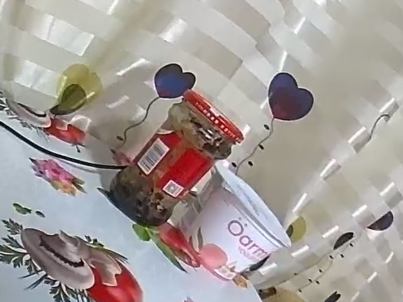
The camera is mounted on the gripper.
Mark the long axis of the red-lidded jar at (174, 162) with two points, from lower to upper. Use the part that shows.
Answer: (128, 216) and (219, 109)
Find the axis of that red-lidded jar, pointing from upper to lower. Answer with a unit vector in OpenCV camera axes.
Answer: x=-0.65, y=0.74, z=0.15
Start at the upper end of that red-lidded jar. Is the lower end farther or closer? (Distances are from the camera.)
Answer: farther
